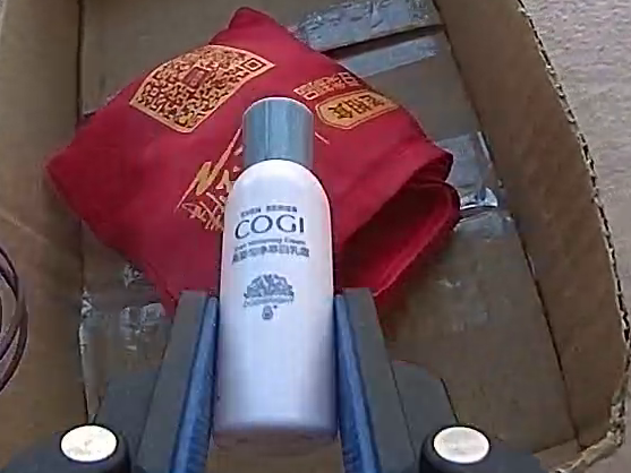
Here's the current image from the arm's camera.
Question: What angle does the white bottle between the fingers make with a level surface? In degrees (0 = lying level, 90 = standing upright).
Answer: 14 deg

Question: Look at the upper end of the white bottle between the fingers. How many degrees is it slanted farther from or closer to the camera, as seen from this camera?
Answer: 36 deg farther

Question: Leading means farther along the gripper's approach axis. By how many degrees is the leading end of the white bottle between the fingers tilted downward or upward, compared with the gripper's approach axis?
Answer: 30 deg up

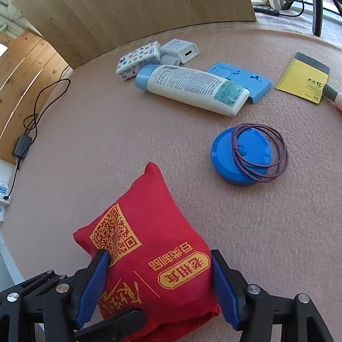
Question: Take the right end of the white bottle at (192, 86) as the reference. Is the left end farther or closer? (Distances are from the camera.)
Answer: farther

